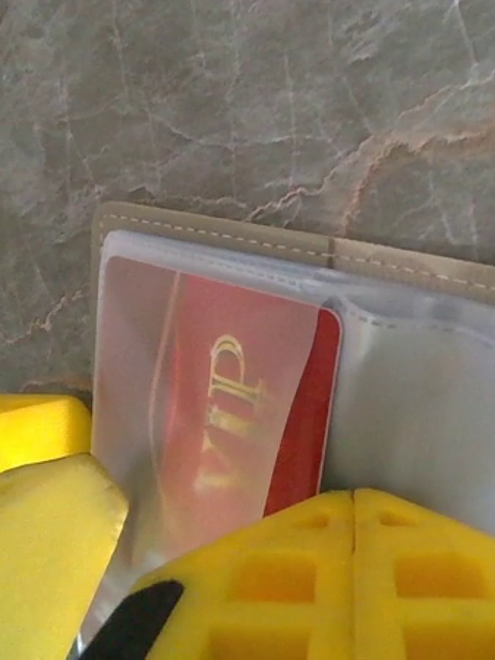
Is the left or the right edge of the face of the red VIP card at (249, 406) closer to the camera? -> the right edge
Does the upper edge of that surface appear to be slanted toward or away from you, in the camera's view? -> toward me
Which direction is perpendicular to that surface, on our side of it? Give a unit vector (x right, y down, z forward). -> (-0.64, 0.11, -0.76)
